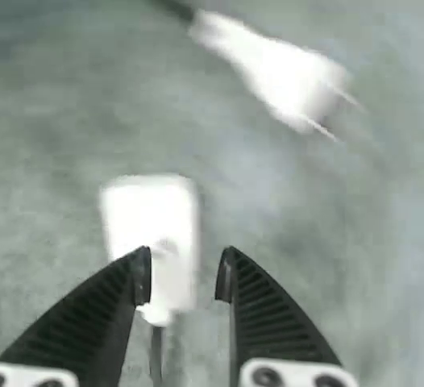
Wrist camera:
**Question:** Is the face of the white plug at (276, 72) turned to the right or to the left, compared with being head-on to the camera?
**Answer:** right

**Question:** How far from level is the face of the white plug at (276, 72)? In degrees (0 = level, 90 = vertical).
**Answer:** 1 deg

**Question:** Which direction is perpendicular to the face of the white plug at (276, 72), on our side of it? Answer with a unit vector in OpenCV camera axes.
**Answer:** (0.12, 0.40, -0.91)

